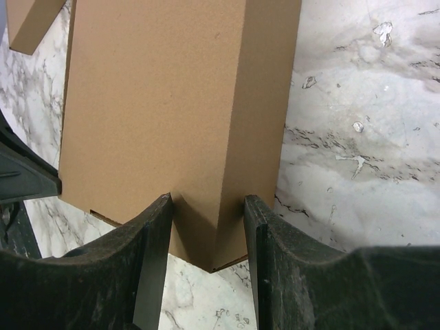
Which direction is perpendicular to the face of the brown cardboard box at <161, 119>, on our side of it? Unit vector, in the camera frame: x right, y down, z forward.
[-0.61, -0.02, -0.79]
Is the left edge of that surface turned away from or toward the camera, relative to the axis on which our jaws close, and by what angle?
38 degrees away from the camera
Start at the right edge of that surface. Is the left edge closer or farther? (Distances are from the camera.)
Farther
